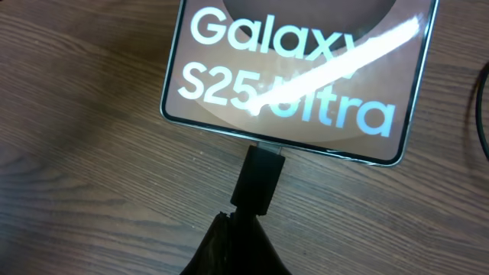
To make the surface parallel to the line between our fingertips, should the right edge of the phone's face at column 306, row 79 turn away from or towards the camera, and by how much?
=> turn it away from the camera by 6 degrees
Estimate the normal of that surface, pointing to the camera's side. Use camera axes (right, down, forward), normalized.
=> (-0.10, 0.00, -0.99)
